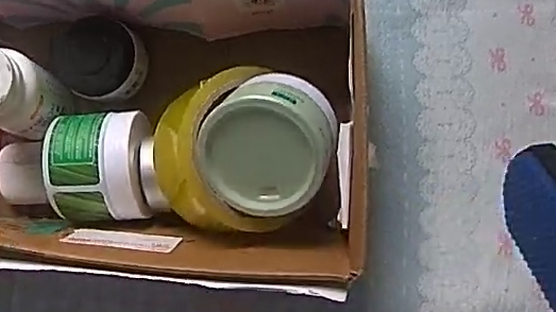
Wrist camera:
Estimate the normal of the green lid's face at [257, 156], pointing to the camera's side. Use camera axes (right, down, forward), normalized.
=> [-0.22, 0.30, -0.93]
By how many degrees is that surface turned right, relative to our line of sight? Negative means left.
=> -15
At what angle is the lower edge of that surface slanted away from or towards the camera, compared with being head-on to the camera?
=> 18 degrees away from the camera
